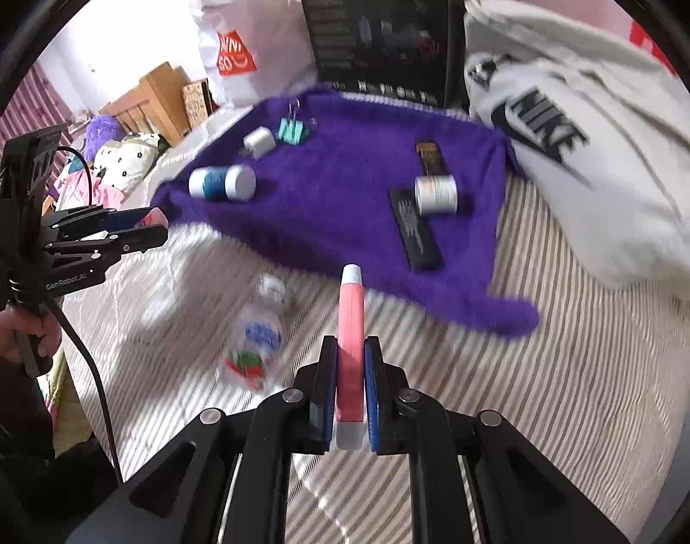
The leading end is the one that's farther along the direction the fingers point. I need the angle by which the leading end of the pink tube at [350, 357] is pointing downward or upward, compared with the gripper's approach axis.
Upward by 45 deg
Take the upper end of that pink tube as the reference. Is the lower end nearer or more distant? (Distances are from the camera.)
Nearer
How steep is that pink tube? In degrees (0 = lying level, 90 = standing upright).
3 deg
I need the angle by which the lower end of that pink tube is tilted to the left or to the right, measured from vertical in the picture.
0 deg
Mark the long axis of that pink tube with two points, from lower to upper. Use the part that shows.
[349, 449] and [351, 264]
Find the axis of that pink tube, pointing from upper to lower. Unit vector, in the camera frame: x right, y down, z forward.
x=-0.02, y=0.85, z=-0.52
